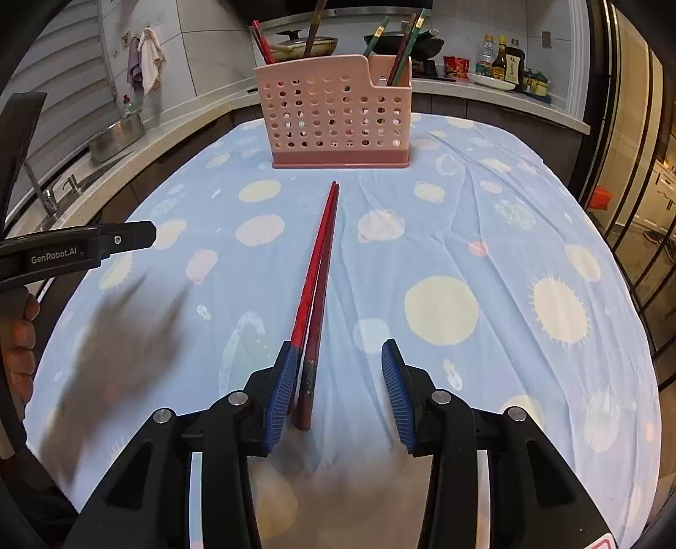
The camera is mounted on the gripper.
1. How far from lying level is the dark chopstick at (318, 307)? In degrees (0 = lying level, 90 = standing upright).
1°
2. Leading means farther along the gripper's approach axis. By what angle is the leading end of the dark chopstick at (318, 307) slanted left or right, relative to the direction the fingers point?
5° right
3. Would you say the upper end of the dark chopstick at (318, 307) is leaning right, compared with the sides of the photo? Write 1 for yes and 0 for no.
1
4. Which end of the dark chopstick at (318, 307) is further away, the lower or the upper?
upper
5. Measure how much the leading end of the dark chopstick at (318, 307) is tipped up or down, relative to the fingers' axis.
35° up
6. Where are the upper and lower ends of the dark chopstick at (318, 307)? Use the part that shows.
(338, 185) and (301, 430)
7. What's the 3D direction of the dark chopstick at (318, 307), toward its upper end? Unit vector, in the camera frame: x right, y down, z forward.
[0.08, -0.74, 0.67]
